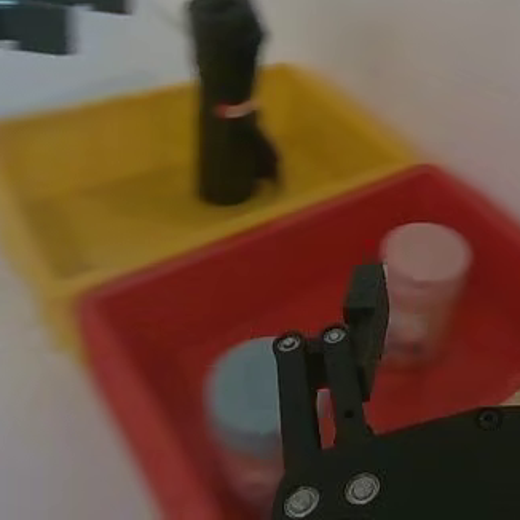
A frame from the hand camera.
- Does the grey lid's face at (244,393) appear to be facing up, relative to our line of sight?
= Yes.
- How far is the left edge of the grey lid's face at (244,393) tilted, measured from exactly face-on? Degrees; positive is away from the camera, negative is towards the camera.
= 6
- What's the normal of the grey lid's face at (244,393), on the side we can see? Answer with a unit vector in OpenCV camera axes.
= x=-0.06, y=-0.64, z=-0.76
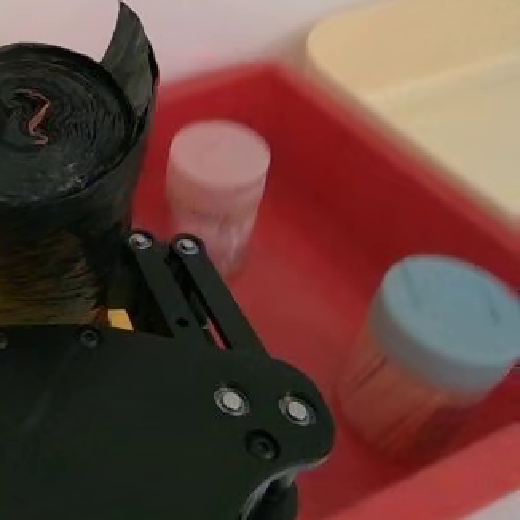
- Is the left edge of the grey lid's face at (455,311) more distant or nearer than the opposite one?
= Nearer.
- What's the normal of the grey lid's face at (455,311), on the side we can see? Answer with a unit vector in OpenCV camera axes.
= x=0.19, y=-0.62, z=-0.76
